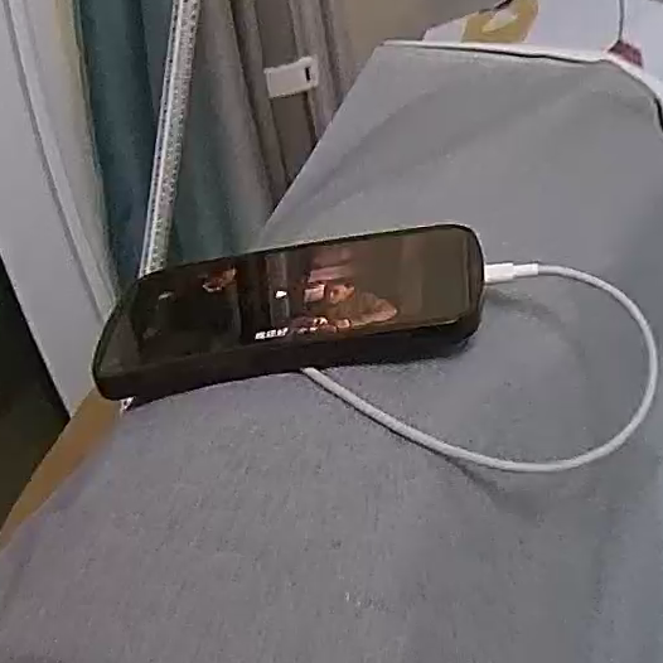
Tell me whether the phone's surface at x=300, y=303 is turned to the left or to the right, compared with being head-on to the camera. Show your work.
Normal (right, down, forward): (-0.20, -0.80, -0.56)
Result: Left
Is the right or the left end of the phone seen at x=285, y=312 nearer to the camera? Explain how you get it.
Ends: right x=486, y=284; left x=89, y=349
Axis, left to right (right, down, forward): (0.98, -0.12, -0.17)
Result: Right
